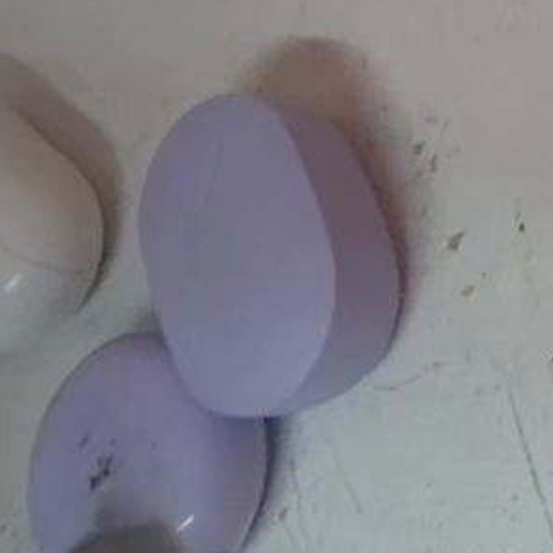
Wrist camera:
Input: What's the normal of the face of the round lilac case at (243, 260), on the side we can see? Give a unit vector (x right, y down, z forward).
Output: x=-0.67, y=-0.11, z=-0.73
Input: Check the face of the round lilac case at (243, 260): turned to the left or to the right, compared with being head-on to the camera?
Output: left
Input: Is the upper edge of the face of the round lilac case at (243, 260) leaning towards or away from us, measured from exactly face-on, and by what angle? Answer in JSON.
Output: {"direction": "away", "degrees": 10}
